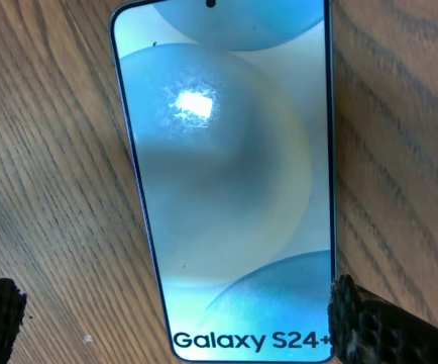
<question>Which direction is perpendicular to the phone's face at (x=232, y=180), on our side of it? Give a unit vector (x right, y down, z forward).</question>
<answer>(-0.07, 0.29, -0.95)</answer>
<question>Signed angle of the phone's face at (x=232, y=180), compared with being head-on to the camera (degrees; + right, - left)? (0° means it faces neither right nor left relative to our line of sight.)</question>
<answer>-2</answer>
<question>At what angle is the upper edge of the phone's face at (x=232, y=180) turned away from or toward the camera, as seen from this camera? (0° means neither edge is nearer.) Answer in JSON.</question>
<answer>{"direction": "toward", "degrees": 17}</answer>
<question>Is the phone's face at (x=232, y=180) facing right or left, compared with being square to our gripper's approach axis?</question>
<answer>Left.</answer>
